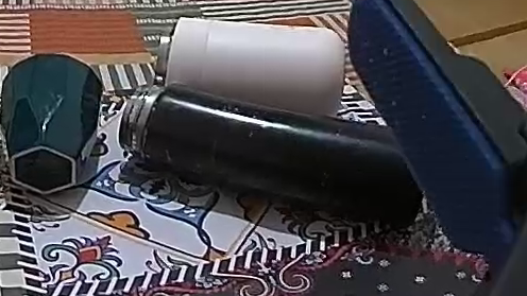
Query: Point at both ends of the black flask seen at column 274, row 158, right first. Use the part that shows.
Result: column 426, row 190 and column 123, row 114
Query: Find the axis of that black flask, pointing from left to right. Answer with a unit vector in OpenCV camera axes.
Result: (0.95, 0.28, -0.14)
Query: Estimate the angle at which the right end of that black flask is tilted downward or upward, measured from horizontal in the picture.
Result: Down by 14 deg.
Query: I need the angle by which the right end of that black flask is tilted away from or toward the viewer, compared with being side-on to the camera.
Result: Toward by 7 deg.
